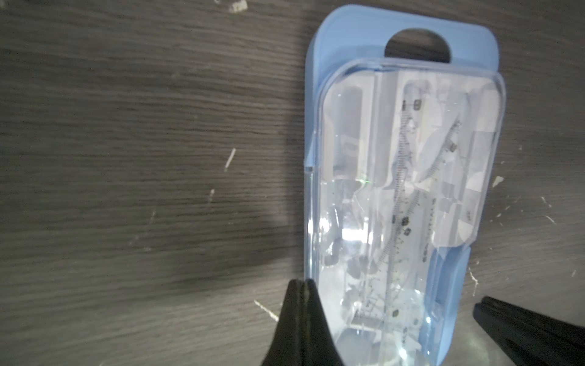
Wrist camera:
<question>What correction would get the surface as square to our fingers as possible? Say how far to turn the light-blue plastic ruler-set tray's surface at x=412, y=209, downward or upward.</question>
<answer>Turn it down by 12°</answer>
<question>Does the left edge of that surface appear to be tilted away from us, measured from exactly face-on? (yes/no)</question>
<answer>No</answer>
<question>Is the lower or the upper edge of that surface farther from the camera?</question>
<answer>Lower</answer>
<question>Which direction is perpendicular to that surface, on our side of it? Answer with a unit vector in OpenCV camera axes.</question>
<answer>(0.25, 0.26, -0.93)</answer>
